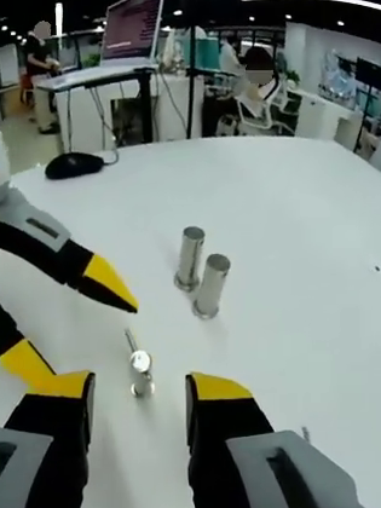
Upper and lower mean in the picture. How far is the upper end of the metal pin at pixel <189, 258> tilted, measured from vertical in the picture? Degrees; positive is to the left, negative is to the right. -9
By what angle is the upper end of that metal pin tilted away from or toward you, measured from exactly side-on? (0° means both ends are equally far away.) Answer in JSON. {"direction": "toward", "degrees": 44}
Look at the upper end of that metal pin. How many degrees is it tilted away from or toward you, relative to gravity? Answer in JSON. {"direction": "away", "degrees": 2}
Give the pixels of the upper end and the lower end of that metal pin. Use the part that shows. <194, 226> and <184, 290>
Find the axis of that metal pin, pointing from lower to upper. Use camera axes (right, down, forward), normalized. (0.11, -0.74, -0.67)
